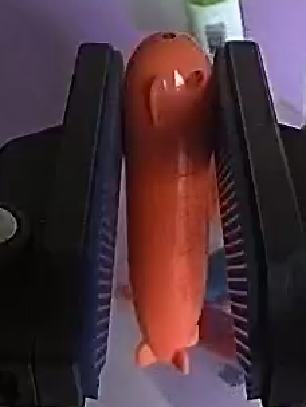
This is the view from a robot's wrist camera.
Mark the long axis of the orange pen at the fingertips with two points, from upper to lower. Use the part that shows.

[171, 34] and [167, 371]

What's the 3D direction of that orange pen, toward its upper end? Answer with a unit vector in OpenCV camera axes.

(0.00, -0.76, -0.65)

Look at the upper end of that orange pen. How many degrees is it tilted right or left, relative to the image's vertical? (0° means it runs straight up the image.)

1 degree right

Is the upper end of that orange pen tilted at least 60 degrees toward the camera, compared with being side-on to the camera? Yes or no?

No

